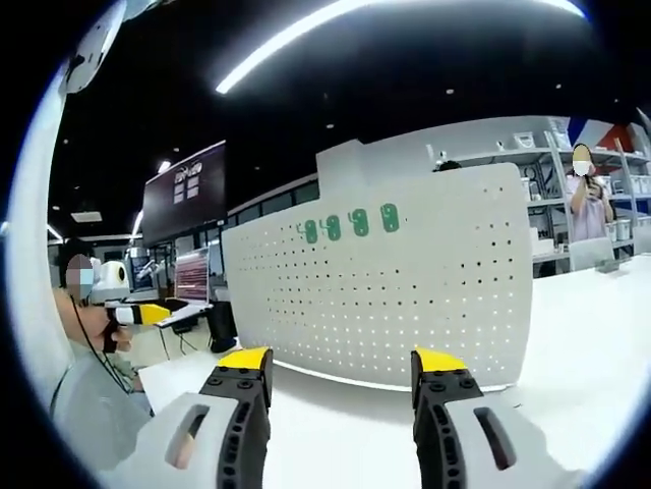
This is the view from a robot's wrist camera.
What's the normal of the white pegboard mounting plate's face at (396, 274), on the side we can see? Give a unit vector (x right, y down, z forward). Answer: [-0.55, 0.05, -0.84]
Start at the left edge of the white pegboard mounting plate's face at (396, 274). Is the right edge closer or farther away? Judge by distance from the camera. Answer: Closer
